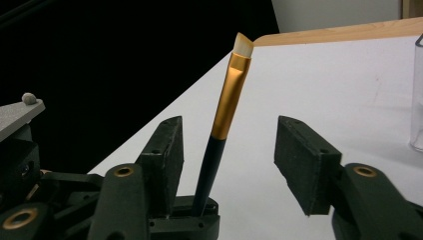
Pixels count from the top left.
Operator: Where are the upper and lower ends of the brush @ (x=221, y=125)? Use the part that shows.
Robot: (x=247, y=35) and (x=195, y=216)
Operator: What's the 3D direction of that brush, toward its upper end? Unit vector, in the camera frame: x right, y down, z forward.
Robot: (0.22, -0.85, -0.48)
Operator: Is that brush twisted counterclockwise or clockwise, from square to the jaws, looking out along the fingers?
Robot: clockwise
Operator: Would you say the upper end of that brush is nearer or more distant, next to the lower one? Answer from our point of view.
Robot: nearer
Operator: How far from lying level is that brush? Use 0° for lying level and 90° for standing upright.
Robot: 50°
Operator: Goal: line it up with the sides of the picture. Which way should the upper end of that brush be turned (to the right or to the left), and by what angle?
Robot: turn it 16° to the left
